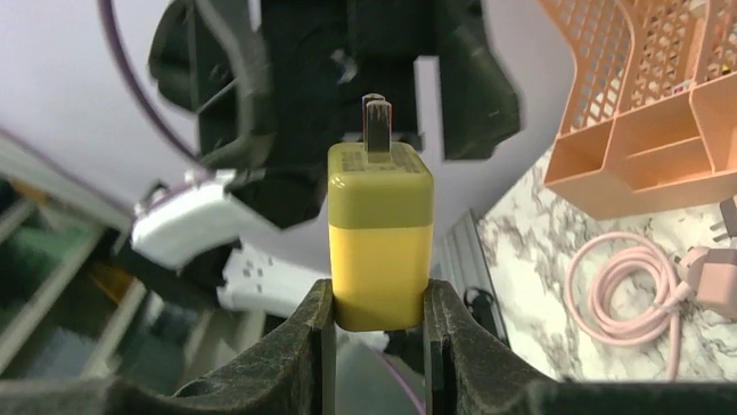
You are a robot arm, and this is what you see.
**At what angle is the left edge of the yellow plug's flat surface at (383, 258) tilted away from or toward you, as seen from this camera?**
Toward by 5°

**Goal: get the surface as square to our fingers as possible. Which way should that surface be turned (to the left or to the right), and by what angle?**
Turn it left by 8°

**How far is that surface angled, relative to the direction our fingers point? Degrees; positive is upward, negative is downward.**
28

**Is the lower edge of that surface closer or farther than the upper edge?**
Farther

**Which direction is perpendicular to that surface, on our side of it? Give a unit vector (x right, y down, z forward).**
x=0.05, y=0.34, z=-0.94

